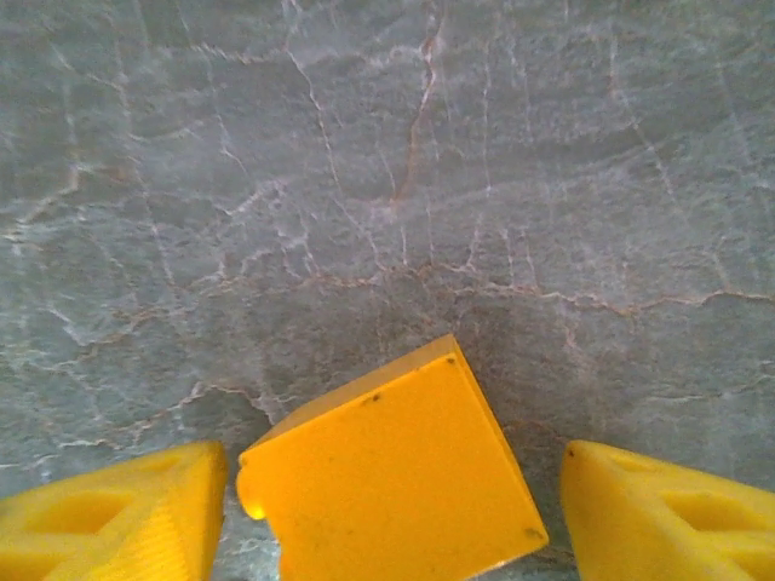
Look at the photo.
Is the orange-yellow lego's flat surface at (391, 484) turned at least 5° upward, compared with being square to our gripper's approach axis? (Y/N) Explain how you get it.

Normal (right, down, forward): x=-0.12, y=0.01, z=-0.99
Fingers: x=0.01, y=-0.44, z=0.90
Result: Y

